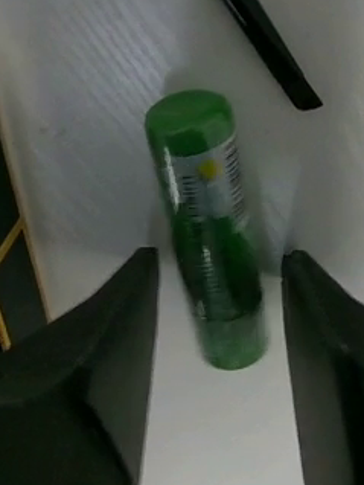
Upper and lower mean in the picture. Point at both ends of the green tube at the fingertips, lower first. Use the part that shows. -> (244,367) and (179,92)
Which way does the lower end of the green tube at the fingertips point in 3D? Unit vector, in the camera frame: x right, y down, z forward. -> (0.22, 0.77, 0.60)
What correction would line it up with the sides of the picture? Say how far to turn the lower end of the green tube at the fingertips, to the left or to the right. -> Turn it 13° left.
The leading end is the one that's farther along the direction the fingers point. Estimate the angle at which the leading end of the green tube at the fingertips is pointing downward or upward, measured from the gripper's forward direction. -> 73° up.
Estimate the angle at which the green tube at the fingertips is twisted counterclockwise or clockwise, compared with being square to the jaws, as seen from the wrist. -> 10° CCW.
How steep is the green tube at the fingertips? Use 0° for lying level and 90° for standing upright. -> 0°.
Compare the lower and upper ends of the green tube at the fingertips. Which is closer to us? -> Upper.
